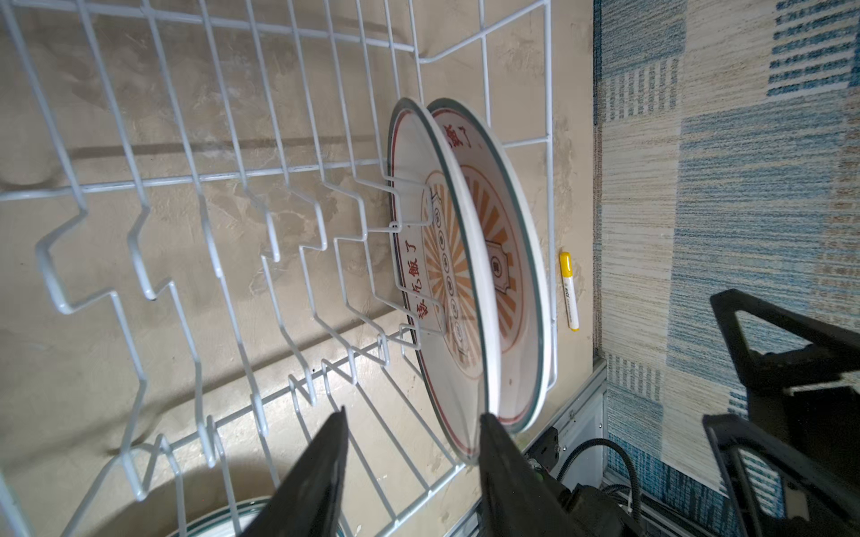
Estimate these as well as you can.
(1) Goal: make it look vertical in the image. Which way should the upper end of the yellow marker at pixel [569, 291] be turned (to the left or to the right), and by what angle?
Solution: Turn it to the right by 7°
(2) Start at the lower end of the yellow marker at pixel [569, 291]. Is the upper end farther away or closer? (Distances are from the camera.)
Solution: Closer
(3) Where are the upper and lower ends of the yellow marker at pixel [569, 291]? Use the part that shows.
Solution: [564, 251] and [574, 331]
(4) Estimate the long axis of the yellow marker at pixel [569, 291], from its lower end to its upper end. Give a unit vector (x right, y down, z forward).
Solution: x=-0.29, y=-0.86, z=-0.42
